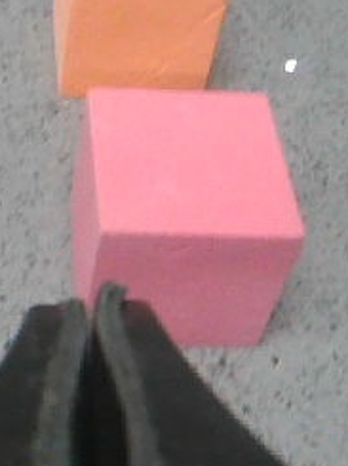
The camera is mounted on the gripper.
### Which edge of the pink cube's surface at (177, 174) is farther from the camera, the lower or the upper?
Upper.

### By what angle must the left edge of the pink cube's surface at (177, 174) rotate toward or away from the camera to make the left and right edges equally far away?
Turn it away from the camera by 12 degrees.

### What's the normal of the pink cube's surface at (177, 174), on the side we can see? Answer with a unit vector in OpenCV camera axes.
(0.15, -0.62, -0.77)

